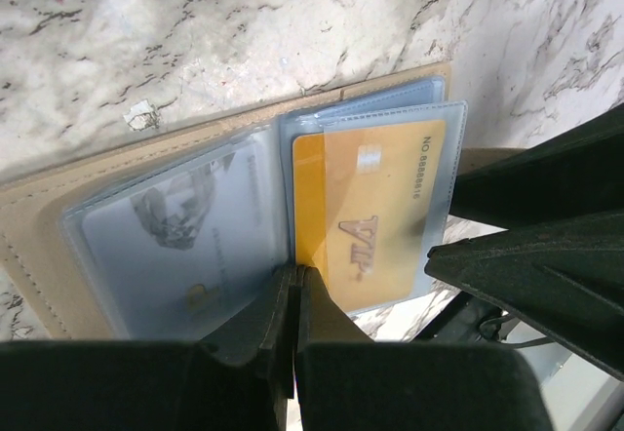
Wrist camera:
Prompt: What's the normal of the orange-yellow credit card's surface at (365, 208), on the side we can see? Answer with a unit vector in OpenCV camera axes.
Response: x=0.29, y=0.52, z=-0.80

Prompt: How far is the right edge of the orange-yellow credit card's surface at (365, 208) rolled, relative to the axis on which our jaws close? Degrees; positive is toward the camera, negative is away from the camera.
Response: -17

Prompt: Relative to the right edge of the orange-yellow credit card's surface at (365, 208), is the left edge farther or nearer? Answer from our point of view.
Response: nearer

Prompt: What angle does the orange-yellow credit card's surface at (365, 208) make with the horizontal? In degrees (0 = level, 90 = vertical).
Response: 19 degrees

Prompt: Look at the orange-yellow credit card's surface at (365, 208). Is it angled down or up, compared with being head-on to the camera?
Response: down

